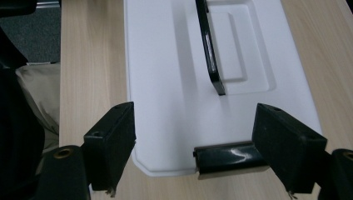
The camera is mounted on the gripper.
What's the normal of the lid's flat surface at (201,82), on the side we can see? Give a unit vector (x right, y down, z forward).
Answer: [0.05, -0.28, -0.96]
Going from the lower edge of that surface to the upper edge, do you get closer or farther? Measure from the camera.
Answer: Farther
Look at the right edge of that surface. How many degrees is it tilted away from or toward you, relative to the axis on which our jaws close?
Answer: Away from me by 3°
